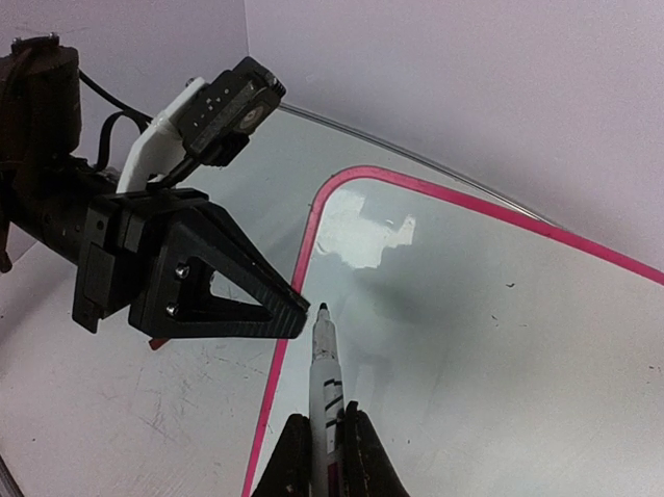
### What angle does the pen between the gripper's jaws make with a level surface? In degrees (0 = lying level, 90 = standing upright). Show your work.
Ends: upper (325, 303); lower (325, 496)
Axis, lower to upper (right, down, forward): x=-0.02, y=-0.46, z=0.89
Up: x=0.03, y=-0.63, z=-0.78
Result: 23°

